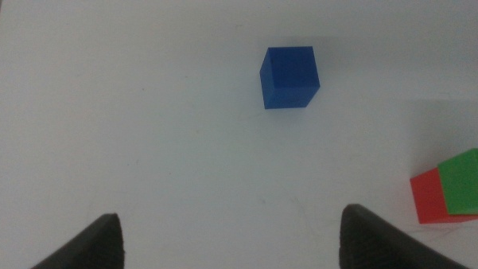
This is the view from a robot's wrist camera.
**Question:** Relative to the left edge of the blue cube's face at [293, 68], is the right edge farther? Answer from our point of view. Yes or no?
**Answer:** yes

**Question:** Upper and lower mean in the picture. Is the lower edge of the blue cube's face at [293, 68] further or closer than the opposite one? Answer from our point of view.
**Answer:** closer

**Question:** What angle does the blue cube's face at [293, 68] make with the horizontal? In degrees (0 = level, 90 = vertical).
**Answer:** 2 degrees

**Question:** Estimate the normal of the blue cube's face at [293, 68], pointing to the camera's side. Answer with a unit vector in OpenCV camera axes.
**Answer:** (0.11, -0.40, -0.91)

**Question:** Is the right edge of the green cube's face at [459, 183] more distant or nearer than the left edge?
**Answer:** nearer

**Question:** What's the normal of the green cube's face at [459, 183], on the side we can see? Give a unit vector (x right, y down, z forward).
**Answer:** (-1.00, -0.02, -0.05)

